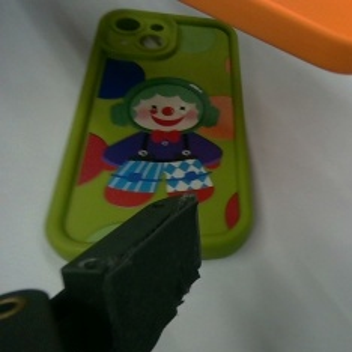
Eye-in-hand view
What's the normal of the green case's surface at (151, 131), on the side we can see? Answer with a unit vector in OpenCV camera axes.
x=-0.12, y=-0.54, z=-0.83

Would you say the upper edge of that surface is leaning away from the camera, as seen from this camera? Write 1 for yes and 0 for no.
1

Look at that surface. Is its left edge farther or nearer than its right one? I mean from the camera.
Farther.

